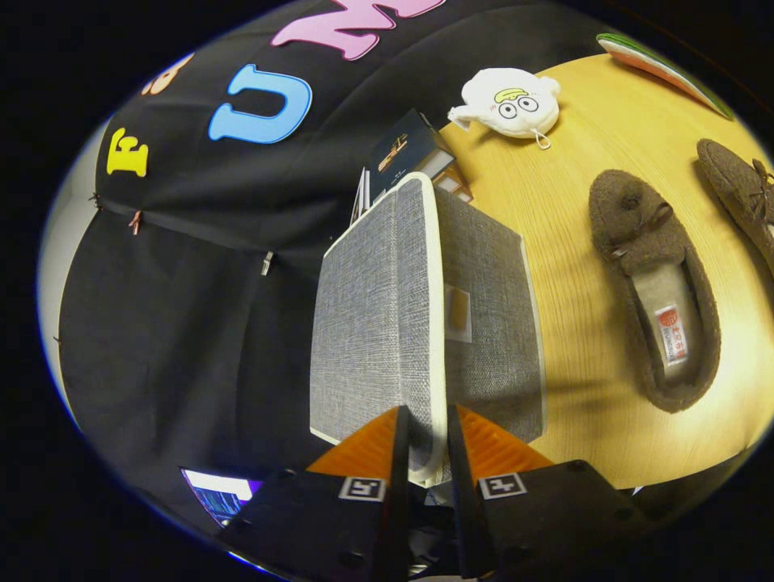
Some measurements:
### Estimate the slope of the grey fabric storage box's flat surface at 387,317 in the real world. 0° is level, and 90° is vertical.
2°

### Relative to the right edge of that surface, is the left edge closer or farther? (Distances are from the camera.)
farther

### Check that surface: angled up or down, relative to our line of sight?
up

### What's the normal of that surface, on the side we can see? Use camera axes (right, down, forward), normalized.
(-0.84, -0.22, -0.50)

